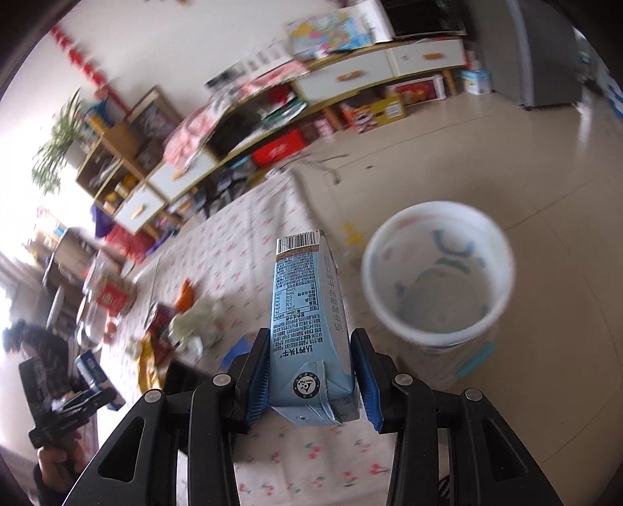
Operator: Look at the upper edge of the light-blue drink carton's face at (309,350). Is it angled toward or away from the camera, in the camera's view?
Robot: Away.
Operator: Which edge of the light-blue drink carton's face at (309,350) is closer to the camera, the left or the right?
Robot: Right.
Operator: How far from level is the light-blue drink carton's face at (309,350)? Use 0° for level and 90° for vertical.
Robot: 15°.
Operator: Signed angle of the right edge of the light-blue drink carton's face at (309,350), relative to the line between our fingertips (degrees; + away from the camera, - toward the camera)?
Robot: -16
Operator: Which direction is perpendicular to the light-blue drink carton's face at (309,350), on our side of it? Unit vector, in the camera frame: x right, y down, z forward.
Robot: (-0.28, -0.74, -0.61)
